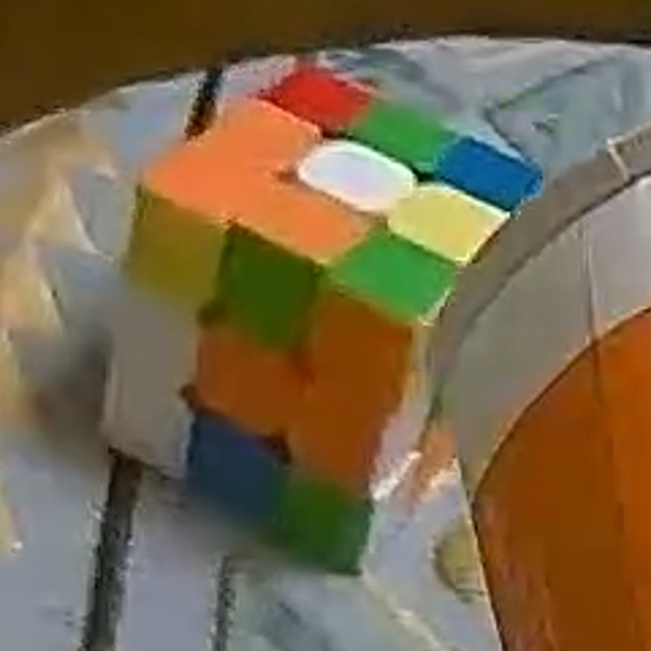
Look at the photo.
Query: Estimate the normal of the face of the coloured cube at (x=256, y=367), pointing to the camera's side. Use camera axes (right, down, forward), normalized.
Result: (-0.47, 0.44, -0.76)
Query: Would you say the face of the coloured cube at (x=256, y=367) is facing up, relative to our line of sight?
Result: no
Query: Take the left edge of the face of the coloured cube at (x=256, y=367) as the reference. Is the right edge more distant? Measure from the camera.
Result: no
